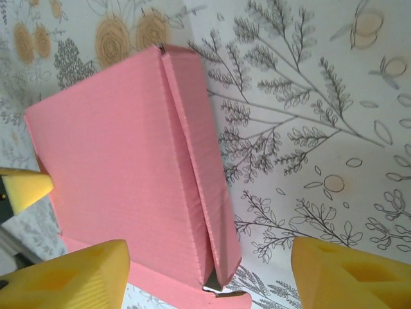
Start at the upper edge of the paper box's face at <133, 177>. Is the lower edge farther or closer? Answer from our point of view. farther
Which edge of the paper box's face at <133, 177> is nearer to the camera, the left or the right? right
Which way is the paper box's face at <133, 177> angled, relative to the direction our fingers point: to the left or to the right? left
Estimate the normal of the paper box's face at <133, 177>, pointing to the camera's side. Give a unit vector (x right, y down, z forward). x=-0.60, y=0.26, z=-0.75
